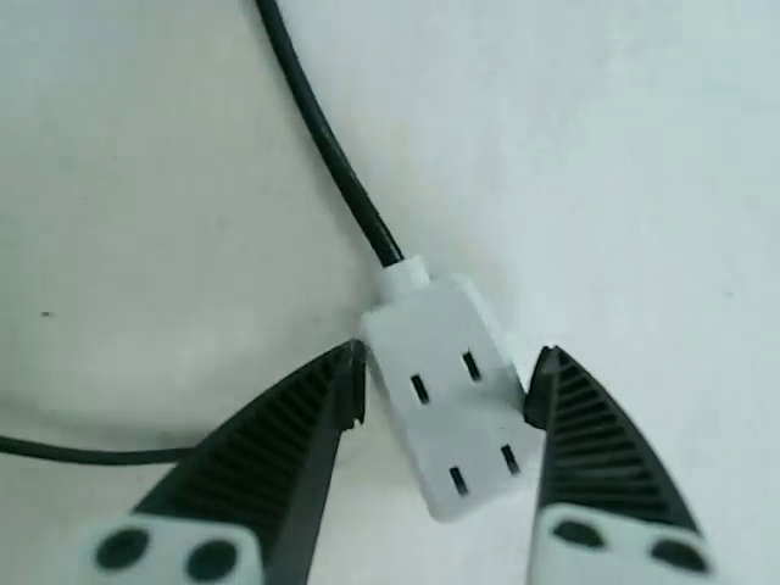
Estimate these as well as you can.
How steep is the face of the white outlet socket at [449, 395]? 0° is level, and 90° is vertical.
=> 11°
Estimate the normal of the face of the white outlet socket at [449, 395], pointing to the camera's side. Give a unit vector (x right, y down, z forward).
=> (0.05, -0.03, -1.00)
